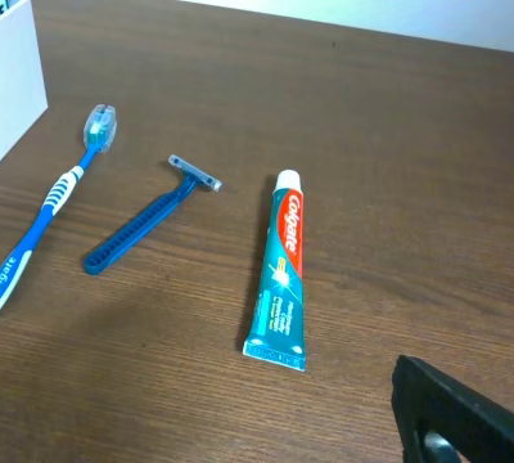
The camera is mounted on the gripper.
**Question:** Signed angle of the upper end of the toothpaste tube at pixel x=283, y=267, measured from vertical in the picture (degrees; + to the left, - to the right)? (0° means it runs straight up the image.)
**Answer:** -5

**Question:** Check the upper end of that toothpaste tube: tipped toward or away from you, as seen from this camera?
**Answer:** Away from me.

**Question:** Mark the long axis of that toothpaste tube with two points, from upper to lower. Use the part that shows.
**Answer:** x=291, y=170 and x=274, y=366

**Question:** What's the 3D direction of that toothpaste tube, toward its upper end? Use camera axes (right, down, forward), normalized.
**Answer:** x=0.11, y=-0.79, z=0.61

